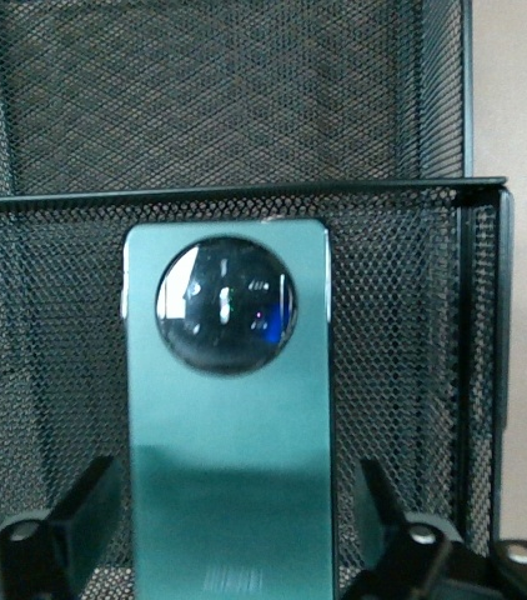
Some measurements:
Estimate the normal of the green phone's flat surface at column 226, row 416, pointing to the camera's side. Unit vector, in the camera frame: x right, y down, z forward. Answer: [-0.06, 0.12, -0.99]
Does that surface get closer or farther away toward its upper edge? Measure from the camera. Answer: Closer
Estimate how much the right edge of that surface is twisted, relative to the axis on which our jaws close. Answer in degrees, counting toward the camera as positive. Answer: 3
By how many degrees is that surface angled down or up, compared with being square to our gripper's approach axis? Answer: 1° down
